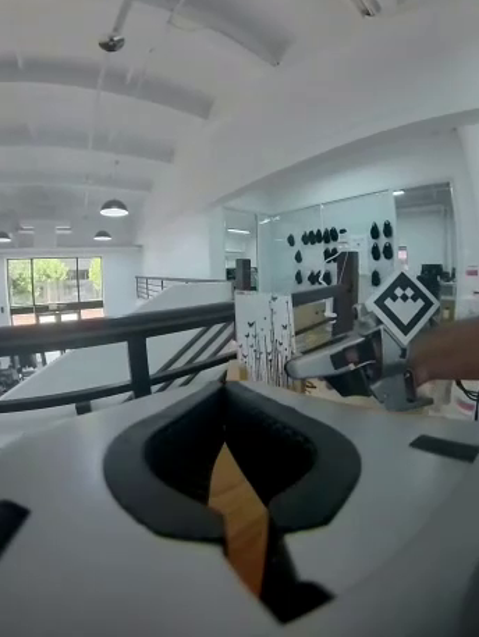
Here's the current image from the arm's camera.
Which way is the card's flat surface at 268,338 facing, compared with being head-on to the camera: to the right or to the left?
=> right
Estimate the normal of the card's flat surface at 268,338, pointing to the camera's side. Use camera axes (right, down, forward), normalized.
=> (0.40, -0.01, -0.91)
